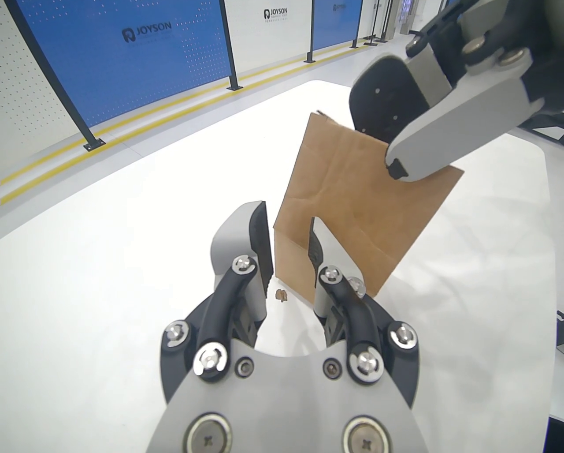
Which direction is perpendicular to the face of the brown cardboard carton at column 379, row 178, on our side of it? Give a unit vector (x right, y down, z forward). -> (-0.36, 0.34, -0.87)
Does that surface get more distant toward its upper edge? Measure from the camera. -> No.
